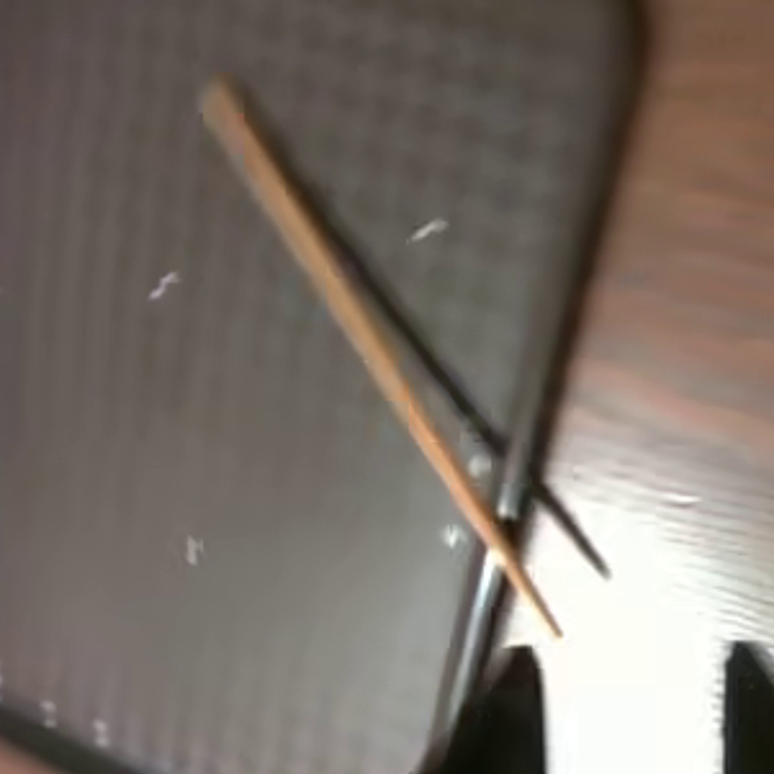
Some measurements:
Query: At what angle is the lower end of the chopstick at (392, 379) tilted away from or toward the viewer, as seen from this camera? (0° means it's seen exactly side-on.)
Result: 11° toward the viewer.
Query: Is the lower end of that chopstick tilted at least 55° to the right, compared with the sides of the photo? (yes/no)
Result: No.
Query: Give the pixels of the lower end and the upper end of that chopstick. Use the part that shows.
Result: (556, 638) and (208, 85)
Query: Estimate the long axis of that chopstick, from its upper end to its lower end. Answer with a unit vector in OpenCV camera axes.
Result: (0.51, 0.85, -0.17)
